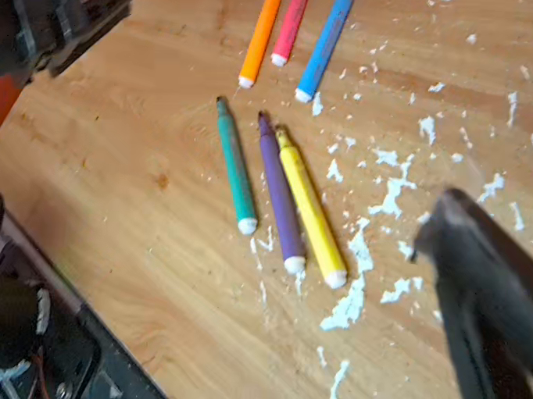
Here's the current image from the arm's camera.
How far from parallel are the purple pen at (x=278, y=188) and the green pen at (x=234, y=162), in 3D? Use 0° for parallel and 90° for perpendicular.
3 degrees

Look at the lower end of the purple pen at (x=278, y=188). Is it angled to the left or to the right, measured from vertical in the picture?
right

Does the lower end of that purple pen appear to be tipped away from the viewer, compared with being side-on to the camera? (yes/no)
no

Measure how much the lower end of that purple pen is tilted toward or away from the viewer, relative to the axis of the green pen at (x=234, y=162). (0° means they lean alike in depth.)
away by 1 degree

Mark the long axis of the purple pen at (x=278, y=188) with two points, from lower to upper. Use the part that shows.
(x=298, y=274) and (x=261, y=112)

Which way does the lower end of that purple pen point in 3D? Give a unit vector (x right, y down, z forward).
[0.19, 0.87, -0.45]

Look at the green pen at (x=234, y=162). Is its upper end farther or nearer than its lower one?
farther

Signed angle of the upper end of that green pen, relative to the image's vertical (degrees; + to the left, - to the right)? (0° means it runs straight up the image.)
12

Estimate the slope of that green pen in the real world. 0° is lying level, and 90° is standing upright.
1 degree

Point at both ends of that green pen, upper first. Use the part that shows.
(x=220, y=96) and (x=250, y=234)

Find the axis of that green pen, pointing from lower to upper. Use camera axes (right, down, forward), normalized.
[-0.24, -0.85, 0.47]

